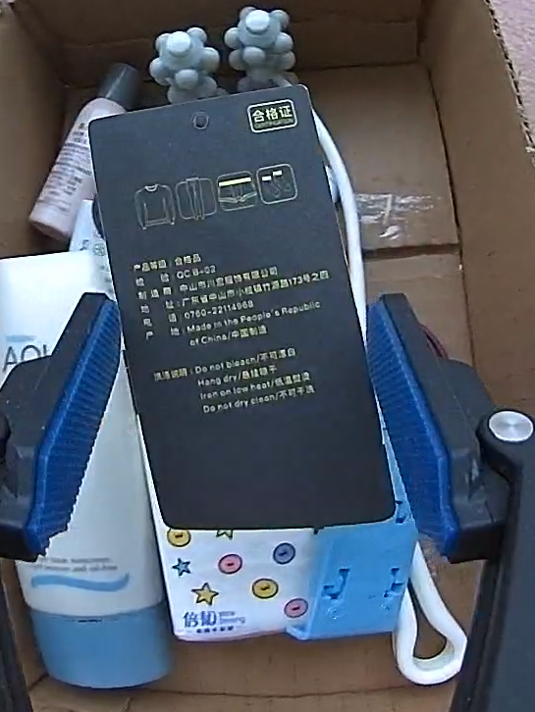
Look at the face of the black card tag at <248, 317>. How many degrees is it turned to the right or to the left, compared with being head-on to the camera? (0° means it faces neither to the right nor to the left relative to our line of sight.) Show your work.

Normal (right, down, forward): x=-0.02, y=0.11, z=-0.99
Result: left by 3°

